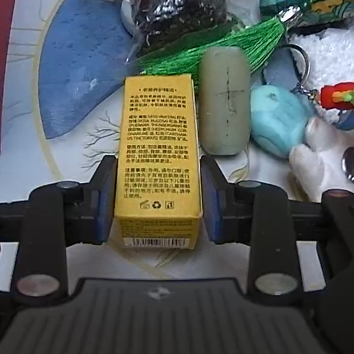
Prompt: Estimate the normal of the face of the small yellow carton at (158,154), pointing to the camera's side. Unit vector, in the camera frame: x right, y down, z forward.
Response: (0.06, -0.49, -0.87)

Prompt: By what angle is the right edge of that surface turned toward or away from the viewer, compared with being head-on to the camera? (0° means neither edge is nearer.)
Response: 1° away from the viewer

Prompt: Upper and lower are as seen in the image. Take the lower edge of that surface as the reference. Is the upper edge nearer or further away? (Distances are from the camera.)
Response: further away

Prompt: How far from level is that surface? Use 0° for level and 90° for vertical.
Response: 15°

